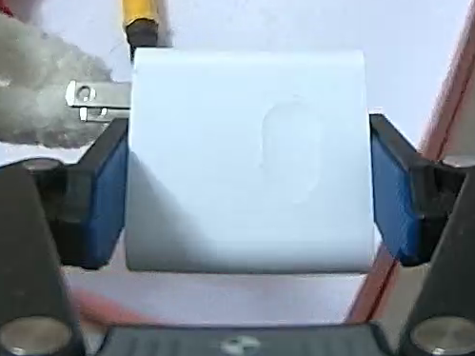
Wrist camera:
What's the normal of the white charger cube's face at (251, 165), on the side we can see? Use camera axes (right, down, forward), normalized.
x=0.02, y=-0.19, z=-0.98
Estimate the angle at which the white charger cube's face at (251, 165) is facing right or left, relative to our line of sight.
right by 2°
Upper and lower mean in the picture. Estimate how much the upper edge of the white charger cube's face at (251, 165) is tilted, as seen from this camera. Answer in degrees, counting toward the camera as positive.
-12
